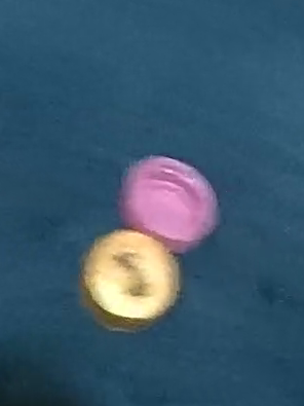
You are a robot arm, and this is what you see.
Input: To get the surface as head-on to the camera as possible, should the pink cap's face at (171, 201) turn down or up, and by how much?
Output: turn it down by 27°
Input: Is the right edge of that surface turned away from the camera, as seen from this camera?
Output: yep
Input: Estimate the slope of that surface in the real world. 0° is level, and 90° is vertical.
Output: 2°
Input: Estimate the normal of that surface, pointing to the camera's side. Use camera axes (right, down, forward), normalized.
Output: [0.28, -0.44, -0.85]
